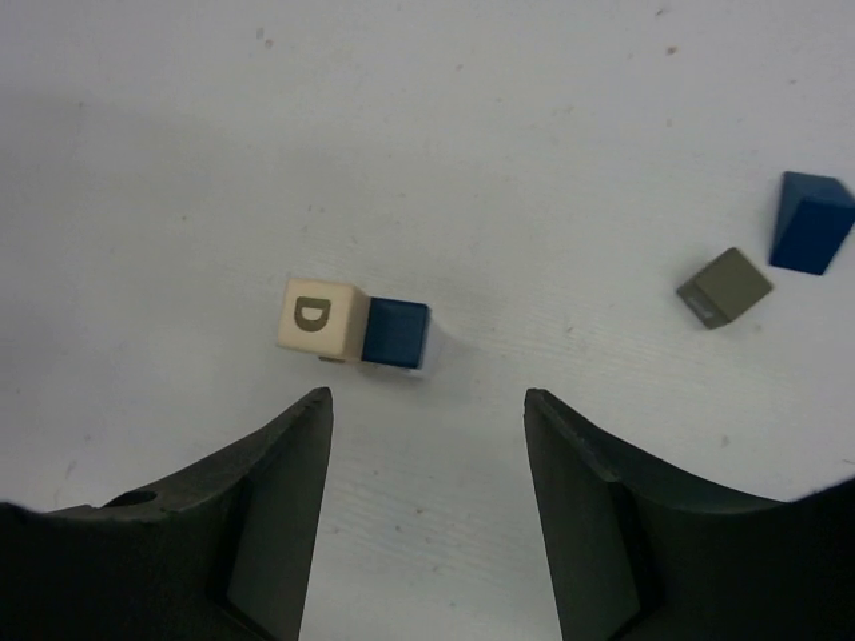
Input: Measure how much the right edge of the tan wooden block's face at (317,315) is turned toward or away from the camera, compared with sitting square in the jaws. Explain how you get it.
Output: Normal (right, down, forward): (-0.22, -0.19, -0.96)
Line between the fingertips: (1.00, 0.00, -0.02)
Result: Toward the camera by 11°
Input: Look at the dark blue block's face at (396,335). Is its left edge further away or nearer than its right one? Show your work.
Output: Normal (right, down, forward): (-0.11, -0.15, -0.98)
Result: Further away
